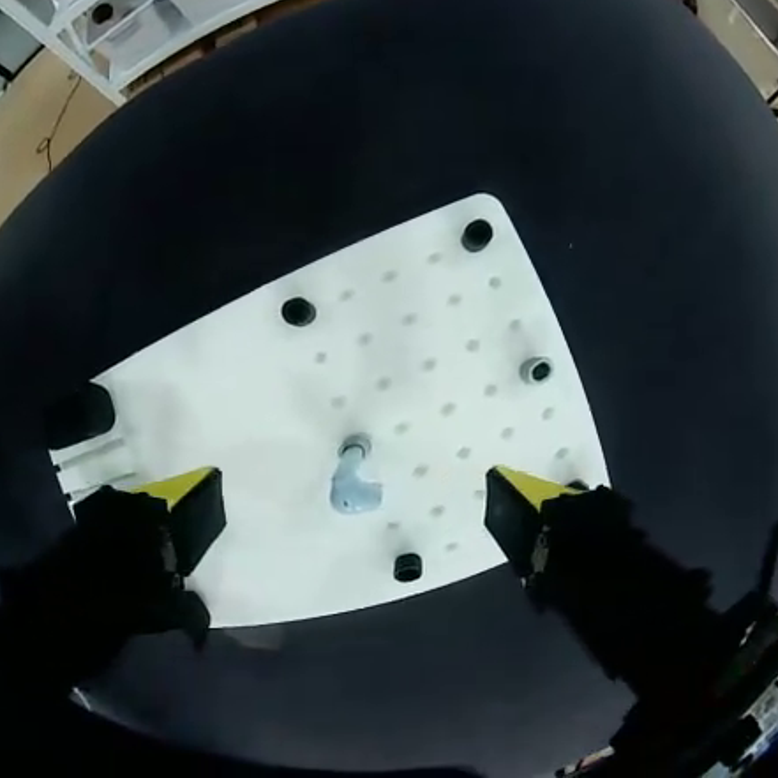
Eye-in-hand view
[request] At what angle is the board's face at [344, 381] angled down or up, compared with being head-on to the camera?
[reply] Down by 3°
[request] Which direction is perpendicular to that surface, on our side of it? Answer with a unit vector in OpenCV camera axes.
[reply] (-0.05, 0.07, -1.00)
